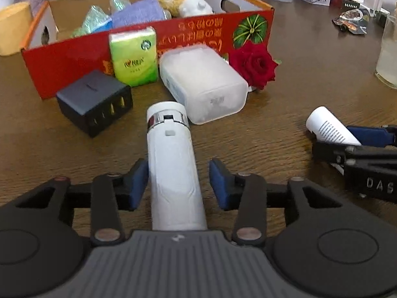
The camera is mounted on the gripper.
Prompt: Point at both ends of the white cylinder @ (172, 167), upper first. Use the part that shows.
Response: (165, 101) and (180, 233)

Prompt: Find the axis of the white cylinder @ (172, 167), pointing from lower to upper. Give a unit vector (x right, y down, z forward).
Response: [-0.16, -0.80, 0.58]

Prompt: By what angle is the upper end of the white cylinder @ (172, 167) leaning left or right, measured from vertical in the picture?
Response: 7 degrees left

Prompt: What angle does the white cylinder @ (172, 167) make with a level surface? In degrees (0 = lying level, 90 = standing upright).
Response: 3 degrees

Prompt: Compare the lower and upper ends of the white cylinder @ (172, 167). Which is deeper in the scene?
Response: the upper end

